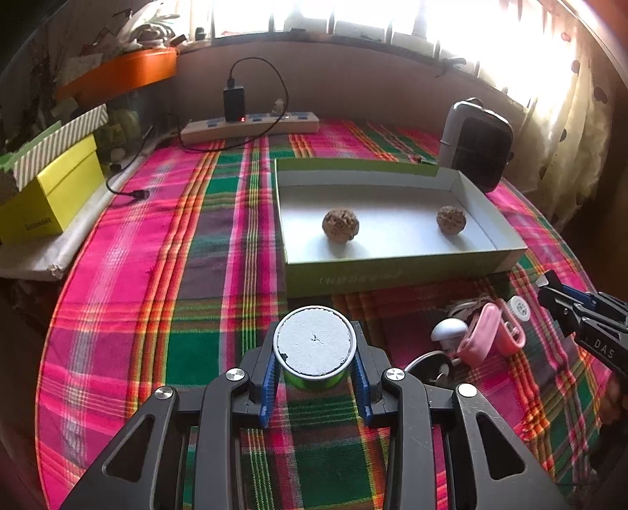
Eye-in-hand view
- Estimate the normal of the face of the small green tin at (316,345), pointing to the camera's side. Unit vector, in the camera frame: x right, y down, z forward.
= x=-0.01, y=-0.72, z=-0.70
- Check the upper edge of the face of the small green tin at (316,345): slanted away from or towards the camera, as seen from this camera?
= Away.
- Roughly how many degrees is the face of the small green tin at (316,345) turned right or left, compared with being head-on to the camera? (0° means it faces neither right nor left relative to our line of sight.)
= 0°.
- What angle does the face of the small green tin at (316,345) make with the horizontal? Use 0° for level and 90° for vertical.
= 5°.
